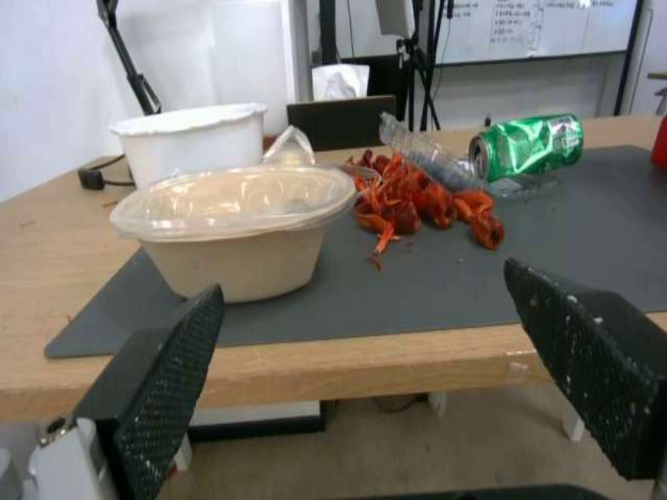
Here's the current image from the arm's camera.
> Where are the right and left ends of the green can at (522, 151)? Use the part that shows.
(582, 138) and (469, 161)
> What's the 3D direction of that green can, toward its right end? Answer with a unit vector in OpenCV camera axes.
[0.98, -0.17, 0.07]
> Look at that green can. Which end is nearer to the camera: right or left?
the left end
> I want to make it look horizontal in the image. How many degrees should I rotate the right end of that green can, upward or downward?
turn it 12 deg downward
